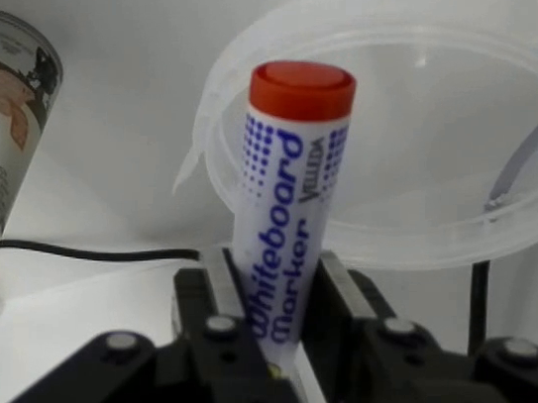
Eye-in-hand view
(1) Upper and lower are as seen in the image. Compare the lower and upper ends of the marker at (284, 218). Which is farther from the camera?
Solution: The lower end.
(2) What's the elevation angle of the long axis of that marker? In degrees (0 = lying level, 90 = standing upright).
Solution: 23 degrees.
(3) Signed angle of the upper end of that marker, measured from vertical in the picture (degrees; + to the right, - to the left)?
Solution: 7
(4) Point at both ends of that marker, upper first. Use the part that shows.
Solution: (302, 61) and (266, 373)
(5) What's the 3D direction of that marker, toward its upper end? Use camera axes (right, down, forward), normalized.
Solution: [0.08, -0.84, -0.54]
